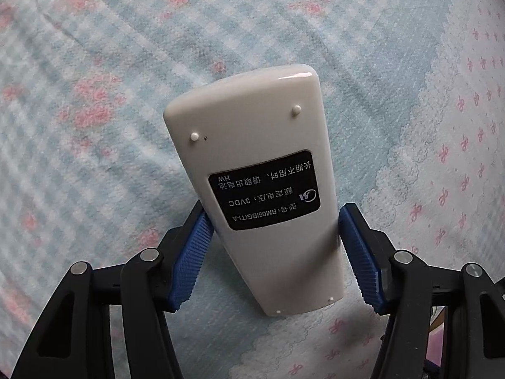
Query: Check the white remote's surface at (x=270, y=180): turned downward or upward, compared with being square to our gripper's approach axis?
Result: down
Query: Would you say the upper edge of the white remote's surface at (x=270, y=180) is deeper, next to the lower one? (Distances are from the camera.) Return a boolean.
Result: false
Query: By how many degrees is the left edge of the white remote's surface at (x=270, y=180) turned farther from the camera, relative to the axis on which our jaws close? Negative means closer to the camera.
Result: -7
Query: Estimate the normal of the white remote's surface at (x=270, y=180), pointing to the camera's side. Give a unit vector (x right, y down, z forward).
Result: x=0.05, y=0.57, z=-0.82
